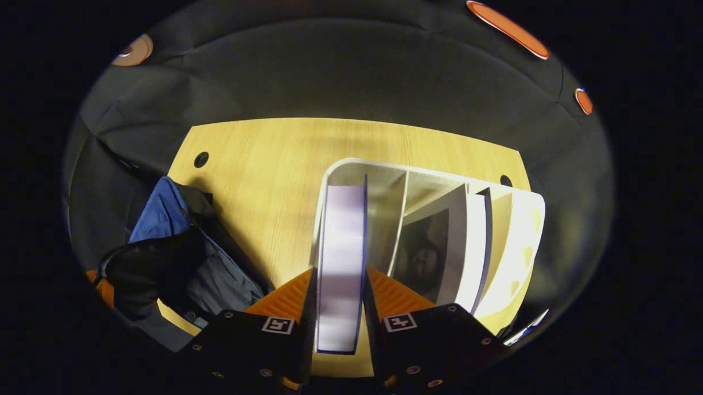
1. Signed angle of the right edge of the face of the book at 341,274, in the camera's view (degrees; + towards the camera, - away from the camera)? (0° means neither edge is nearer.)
-1
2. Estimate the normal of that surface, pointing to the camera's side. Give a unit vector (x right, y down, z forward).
(0.06, -0.33, -0.94)
